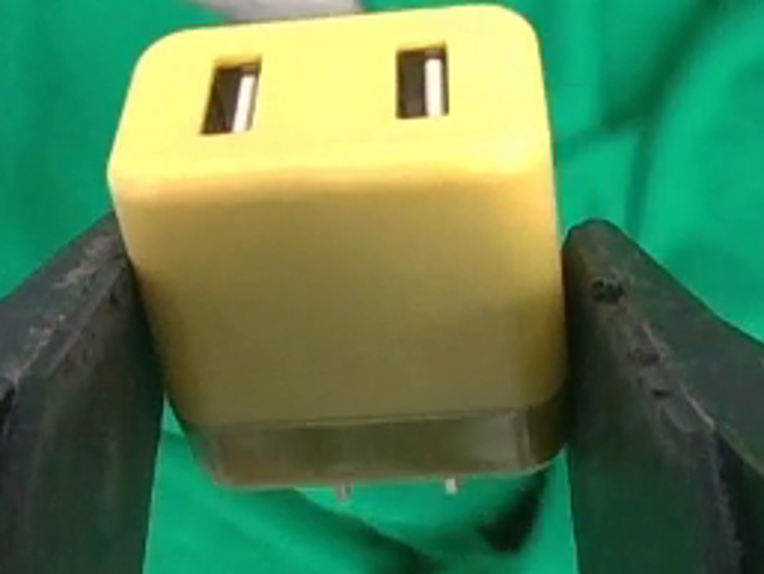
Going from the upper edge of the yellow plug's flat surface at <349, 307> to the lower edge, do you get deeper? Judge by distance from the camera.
yep
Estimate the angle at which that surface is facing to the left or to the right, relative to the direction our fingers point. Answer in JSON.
{"direction": "left", "degrees": 4}
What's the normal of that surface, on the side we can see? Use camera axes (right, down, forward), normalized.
x=-0.06, y=0.66, z=-0.75
